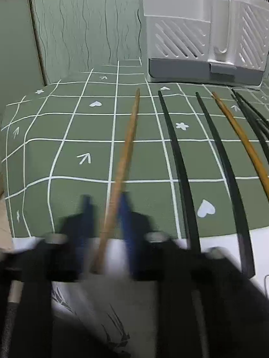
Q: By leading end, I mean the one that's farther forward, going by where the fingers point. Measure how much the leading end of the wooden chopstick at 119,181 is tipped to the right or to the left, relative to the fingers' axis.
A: 16 degrees right
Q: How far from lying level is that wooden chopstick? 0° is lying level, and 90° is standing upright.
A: 1 degree
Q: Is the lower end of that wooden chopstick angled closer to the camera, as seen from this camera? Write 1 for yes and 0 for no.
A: 1
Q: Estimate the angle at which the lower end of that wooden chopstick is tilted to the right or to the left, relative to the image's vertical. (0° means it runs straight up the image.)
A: 14 degrees left
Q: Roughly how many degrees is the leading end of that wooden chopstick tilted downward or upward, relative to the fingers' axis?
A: 27 degrees up
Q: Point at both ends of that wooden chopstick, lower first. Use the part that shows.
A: 94,272 and 140,88
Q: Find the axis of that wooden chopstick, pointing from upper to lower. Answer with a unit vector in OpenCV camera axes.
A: (-0.13, 0.74, -0.66)
